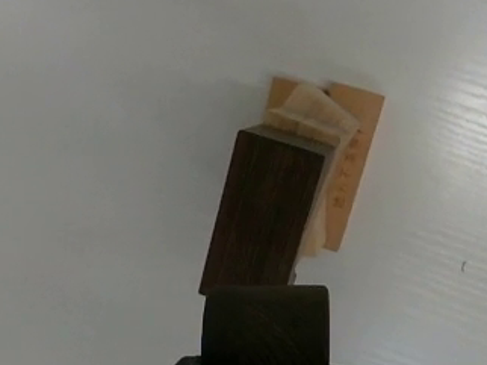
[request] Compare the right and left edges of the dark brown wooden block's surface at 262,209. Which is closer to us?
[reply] right
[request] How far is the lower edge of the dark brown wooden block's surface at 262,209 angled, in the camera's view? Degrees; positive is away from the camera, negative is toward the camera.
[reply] 11
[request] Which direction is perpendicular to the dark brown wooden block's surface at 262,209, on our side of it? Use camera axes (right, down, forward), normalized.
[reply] (-0.24, 0.15, -0.96)
